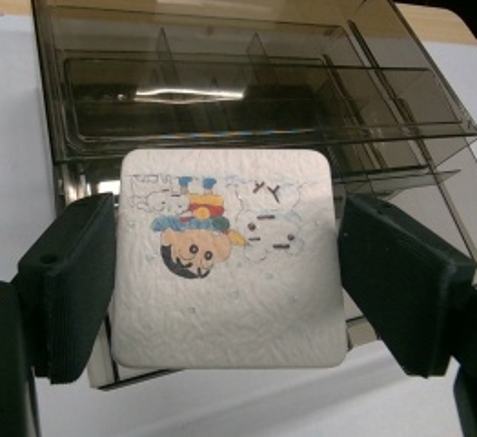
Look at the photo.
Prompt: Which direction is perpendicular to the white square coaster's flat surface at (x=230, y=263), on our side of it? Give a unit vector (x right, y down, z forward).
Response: (0.12, -0.28, -0.95)

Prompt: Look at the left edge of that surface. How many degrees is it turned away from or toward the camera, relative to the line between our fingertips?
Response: toward by 2°

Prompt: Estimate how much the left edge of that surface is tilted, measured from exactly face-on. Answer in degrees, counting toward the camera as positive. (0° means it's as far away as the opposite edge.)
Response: 6

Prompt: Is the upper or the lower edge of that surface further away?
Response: upper

